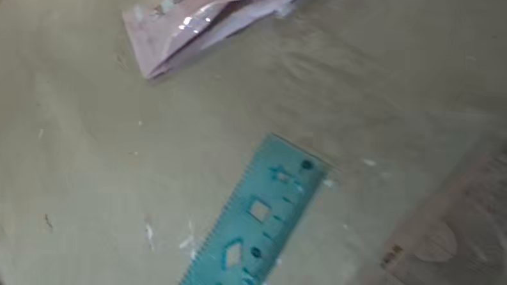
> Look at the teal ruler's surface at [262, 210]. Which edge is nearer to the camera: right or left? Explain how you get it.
Normal (right, down, forward): x=-0.48, y=-0.41, z=-0.77
Result: Right.
